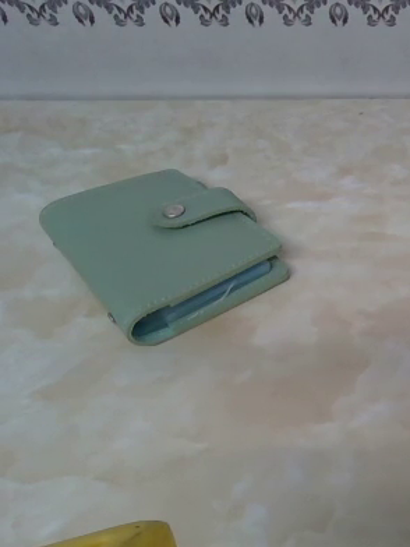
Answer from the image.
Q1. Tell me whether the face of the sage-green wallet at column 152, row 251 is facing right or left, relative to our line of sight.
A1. Left.

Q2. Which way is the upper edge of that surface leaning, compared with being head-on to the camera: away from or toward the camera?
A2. Away from the camera.

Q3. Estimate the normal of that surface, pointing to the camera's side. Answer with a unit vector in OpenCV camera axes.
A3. [-0.26, -0.76, -0.60]

